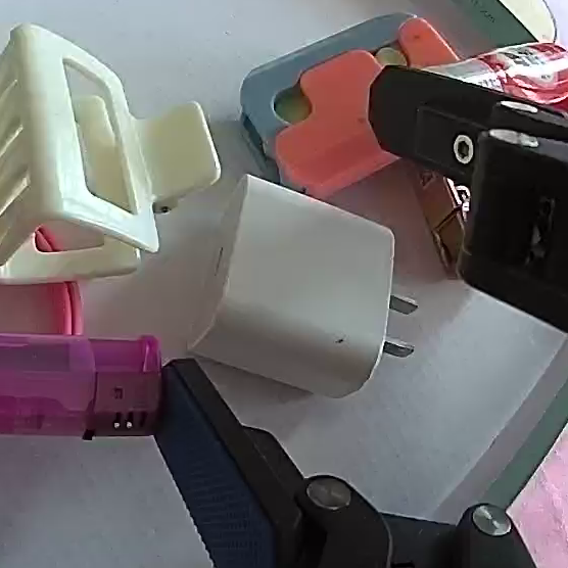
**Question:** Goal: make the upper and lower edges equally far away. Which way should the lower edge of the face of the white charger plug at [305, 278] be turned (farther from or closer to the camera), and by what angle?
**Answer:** turn it farther from the camera by 25°

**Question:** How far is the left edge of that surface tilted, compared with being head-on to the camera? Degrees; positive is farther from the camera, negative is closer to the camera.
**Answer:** -27

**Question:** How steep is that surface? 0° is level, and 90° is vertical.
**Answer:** 1°

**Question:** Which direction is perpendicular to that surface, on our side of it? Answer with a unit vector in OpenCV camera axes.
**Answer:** x=0.39, y=-0.37, z=-0.84

